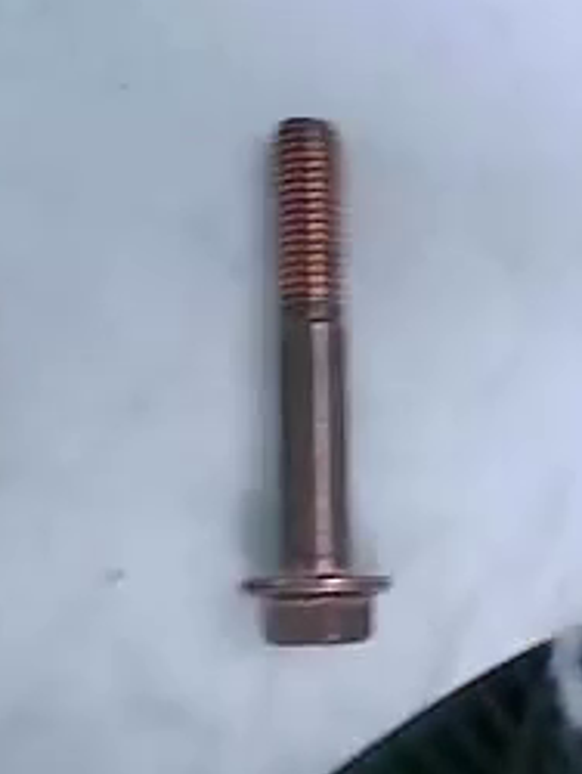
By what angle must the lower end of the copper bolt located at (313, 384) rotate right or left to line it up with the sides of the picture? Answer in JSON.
{"turn": "left", "degrees": 1}
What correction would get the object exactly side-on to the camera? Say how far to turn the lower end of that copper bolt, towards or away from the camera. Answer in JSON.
{"turn": "away", "degrees": 7}
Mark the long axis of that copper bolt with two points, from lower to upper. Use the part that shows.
(317, 644) and (307, 119)
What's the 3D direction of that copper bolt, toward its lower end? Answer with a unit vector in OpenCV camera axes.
x=0.01, y=0.99, z=-0.12
